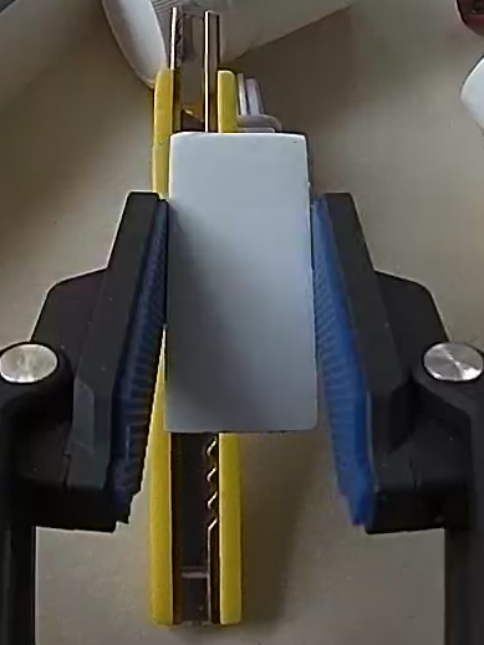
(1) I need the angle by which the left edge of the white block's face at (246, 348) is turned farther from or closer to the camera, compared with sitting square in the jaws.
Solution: Closer by 3°.
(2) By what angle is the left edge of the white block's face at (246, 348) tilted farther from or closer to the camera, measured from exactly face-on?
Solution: Closer by 4°.
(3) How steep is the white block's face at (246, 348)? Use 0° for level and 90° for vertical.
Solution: 20°.
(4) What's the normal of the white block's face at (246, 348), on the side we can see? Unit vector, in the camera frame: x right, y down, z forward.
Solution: (0.07, 0.02, -1.00)
